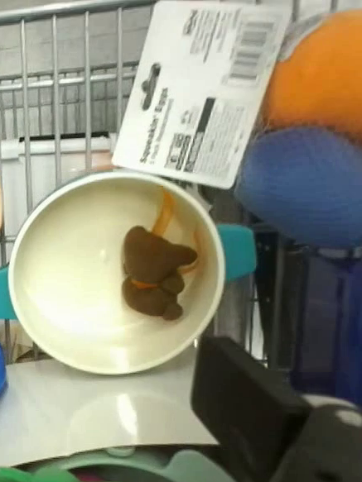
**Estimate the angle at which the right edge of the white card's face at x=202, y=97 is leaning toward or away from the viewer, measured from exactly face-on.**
14 degrees toward

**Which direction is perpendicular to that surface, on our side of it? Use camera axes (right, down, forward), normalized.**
(-0.26, 0.05, -0.96)

